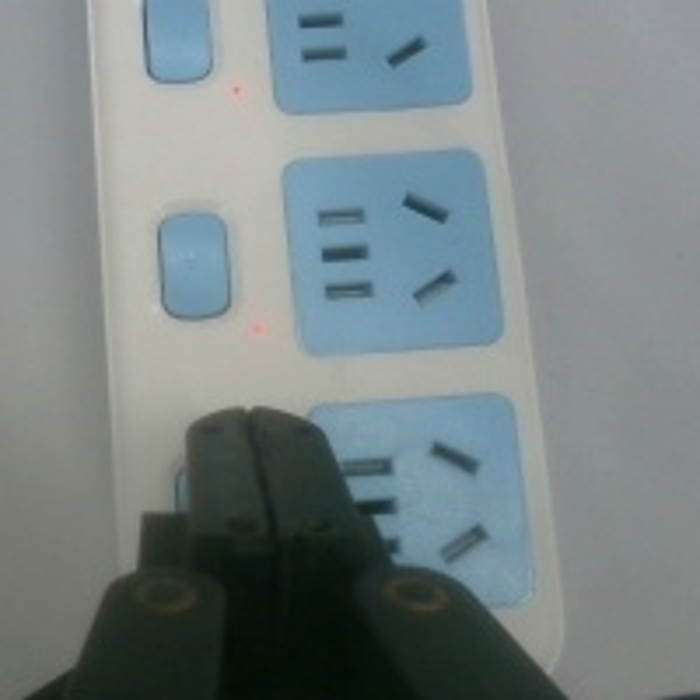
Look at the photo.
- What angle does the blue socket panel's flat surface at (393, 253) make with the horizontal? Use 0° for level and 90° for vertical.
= 2°
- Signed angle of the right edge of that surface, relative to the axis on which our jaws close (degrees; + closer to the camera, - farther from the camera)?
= 2
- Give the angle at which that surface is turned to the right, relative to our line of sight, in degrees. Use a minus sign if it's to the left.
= 14
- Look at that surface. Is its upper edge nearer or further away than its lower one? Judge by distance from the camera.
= further away
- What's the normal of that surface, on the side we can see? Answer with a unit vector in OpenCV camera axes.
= x=0.18, y=-0.22, z=-0.96
